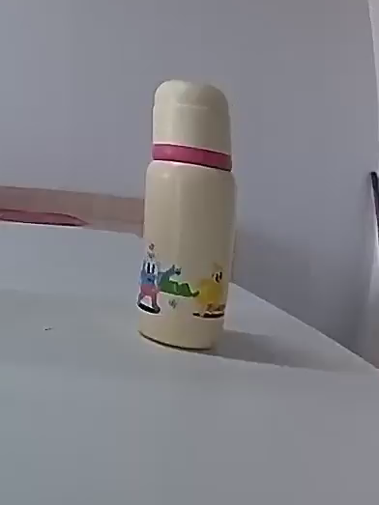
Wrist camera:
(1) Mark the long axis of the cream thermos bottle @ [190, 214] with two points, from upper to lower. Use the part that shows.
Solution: [185, 81] and [182, 347]
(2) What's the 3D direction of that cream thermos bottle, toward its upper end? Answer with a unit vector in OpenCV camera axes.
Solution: (0.08, -1.00, -0.02)
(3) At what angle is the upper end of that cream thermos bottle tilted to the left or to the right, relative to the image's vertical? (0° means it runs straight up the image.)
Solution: 1 degree to the right
